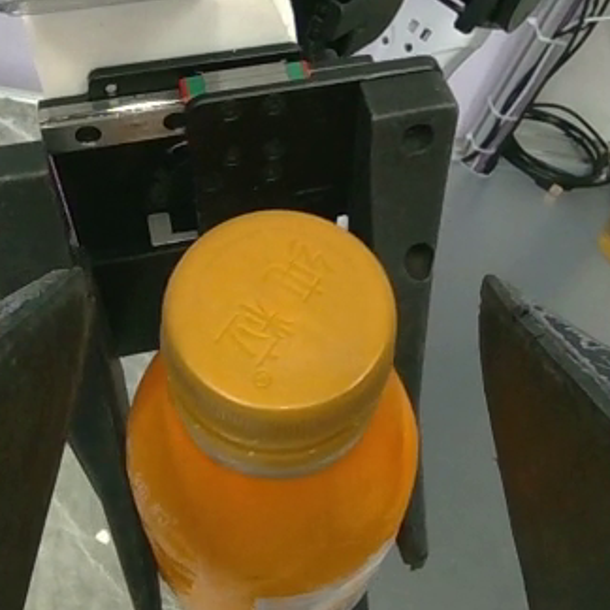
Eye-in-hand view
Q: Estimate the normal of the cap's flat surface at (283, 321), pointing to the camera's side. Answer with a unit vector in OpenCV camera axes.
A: (0.05, -0.45, -0.89)
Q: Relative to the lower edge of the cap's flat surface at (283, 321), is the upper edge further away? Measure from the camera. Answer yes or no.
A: yes
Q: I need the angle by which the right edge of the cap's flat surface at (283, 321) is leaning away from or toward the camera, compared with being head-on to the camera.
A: 2° away
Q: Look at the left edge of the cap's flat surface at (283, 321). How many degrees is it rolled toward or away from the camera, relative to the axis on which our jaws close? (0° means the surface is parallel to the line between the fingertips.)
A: 4° toward
